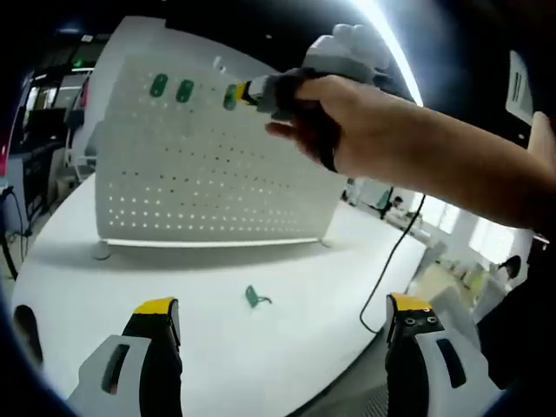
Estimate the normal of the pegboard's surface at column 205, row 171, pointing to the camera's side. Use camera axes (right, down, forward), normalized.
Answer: x=0.57, y=0.40, z=-0.72
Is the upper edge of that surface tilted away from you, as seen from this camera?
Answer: No
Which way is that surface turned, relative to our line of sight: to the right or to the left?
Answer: Right
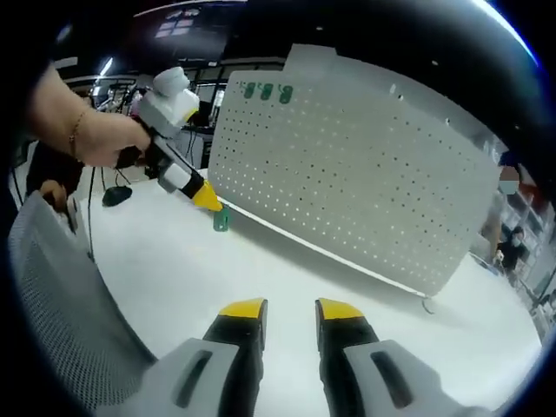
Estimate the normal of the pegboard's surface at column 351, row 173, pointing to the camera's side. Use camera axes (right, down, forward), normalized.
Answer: x=-0.45, y=0.27, z=-0.85
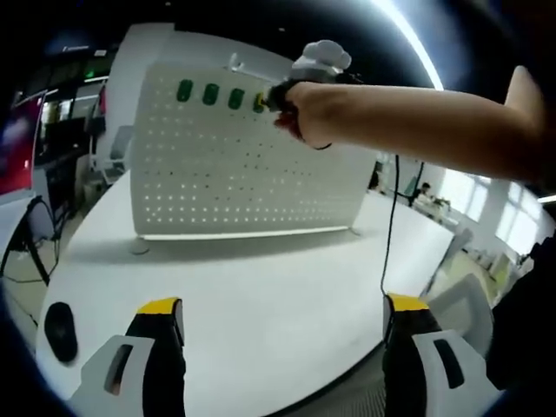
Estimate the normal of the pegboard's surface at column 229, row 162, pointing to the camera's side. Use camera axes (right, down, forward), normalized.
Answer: x=0.46, y=0.42, z=-0.78
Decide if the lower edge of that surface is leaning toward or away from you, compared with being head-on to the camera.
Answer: Away
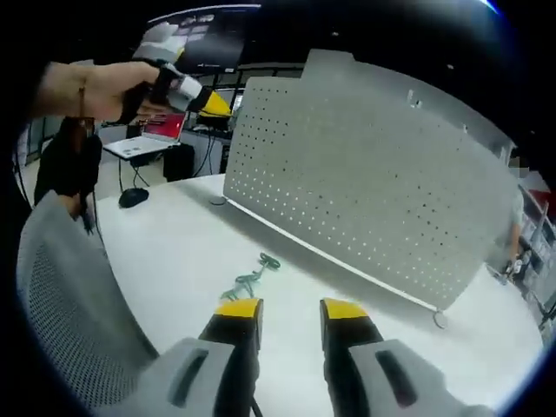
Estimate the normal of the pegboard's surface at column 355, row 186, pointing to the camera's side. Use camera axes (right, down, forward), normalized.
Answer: x=-0.55, y=0.23, z=-0.81
